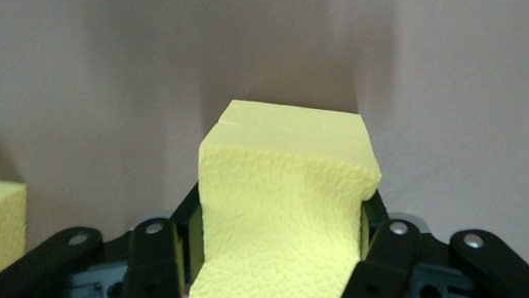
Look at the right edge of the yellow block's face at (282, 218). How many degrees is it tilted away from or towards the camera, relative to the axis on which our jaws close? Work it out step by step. Normal (right, down, forward): [-0.08, 0.35, -0.93]
Line between the fingertips: [0.99, 0.00, -0.12]
Result: 2° away
